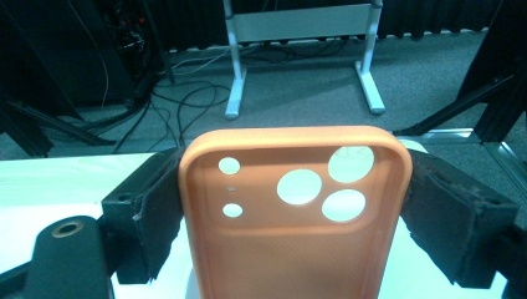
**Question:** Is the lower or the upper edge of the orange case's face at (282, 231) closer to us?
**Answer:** Upper.

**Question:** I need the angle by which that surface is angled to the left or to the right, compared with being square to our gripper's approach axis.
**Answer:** 0 degrees.

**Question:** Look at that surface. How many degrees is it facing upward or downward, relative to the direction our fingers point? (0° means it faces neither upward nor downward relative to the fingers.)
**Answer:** Down by 2 degrees.

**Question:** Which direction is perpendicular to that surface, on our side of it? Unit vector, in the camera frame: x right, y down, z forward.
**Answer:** [0.00, 0.35, -0.94]

